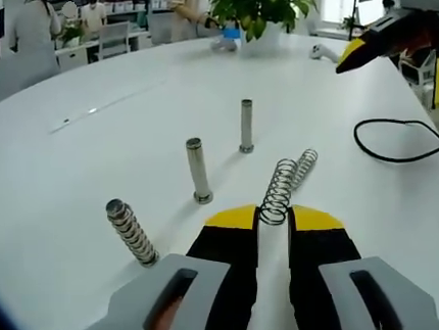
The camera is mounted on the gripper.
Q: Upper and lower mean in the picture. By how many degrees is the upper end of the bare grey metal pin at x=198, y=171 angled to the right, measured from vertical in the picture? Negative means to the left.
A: -11
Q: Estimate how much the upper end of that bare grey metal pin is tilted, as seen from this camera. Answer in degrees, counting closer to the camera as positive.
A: 42
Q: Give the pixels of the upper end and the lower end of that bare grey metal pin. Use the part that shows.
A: x=192, y=138 and x=205, y=203
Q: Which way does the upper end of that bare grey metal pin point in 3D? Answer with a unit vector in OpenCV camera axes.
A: [-0.08, -0.76, -0.64]
